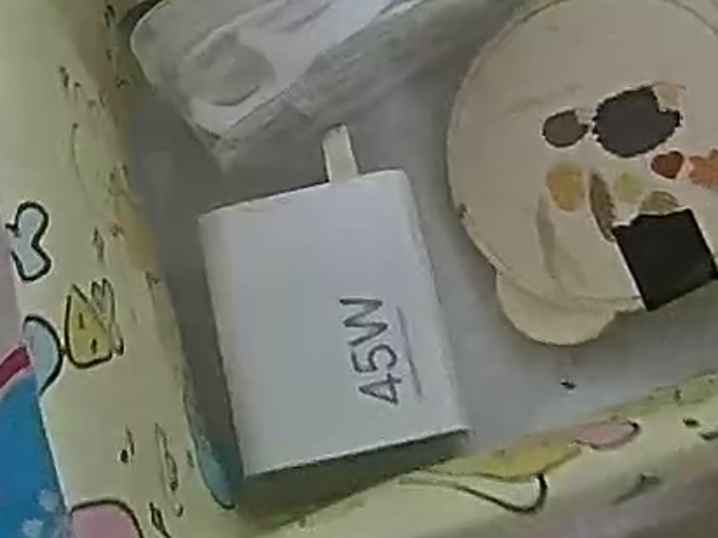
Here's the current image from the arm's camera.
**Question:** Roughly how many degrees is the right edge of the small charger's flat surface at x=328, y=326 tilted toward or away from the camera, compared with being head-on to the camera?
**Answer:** toward the camera by 5°

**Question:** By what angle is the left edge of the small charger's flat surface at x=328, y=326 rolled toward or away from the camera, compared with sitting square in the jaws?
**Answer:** away from the camera by 5°

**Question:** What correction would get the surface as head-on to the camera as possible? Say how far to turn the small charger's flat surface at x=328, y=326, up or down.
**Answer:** turn it down by 11°

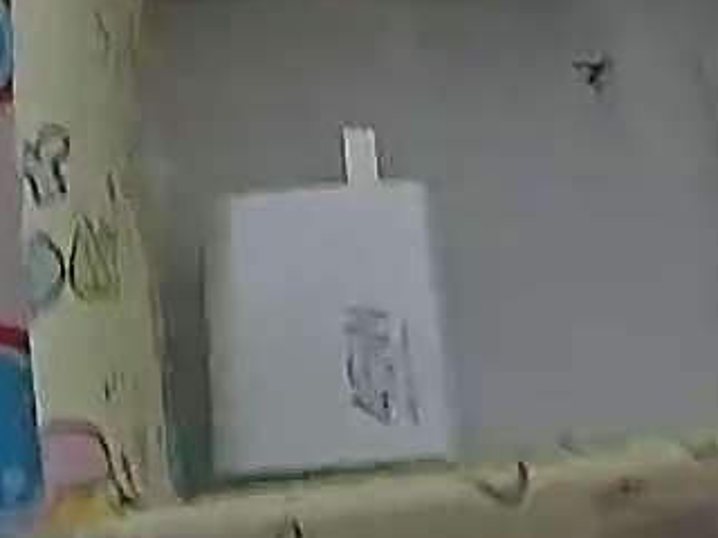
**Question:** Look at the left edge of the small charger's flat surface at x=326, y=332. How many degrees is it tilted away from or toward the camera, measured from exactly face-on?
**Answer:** away from the camera by 1°

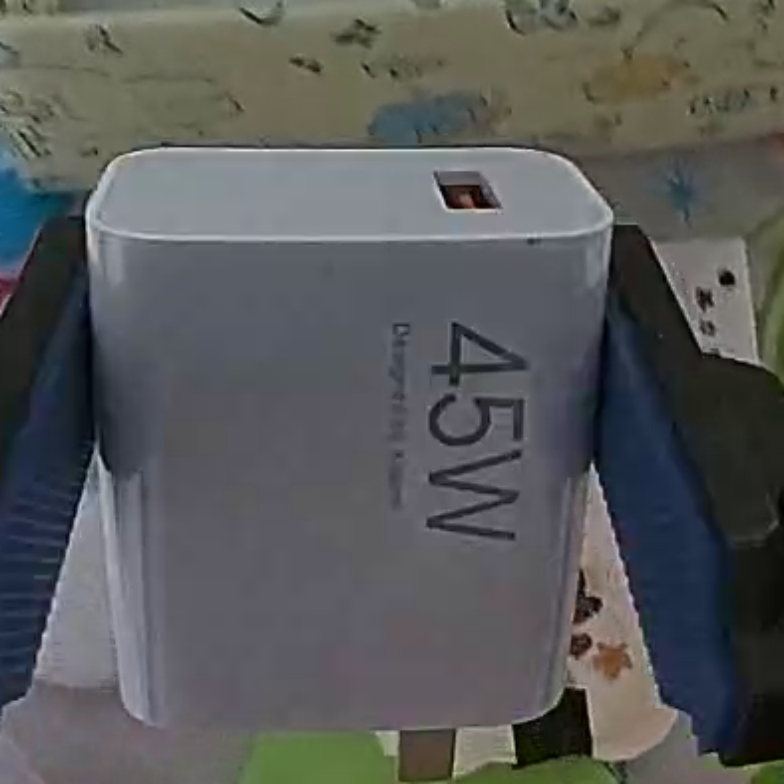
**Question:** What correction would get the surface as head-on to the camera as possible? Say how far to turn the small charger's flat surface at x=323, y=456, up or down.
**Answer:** turn it up by 19°

